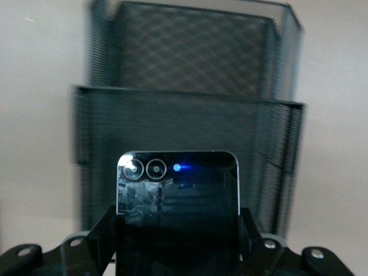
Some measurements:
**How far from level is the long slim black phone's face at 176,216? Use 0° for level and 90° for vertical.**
17°

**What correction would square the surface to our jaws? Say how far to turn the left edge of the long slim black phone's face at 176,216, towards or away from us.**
Turn it 1° towards us

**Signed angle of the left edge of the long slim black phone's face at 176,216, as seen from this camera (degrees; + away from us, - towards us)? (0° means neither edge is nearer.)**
6

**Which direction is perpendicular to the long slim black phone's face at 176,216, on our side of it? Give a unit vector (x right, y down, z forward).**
[-0.07, -0.08, -0.99]

